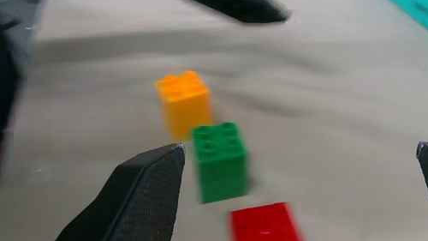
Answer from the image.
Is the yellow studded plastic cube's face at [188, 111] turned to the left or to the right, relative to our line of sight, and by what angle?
18 degrees to the right

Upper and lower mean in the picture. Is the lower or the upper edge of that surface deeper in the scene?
The lower edge

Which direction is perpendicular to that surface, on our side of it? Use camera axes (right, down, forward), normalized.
(0.32, 0.54, -0.78)

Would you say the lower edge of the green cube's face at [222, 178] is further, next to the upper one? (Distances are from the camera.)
Yes

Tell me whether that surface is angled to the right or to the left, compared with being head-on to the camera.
To the right

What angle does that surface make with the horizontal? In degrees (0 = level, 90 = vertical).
89 degrees

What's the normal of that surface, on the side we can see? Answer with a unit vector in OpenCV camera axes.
(0.17, 0.60, -0.78)

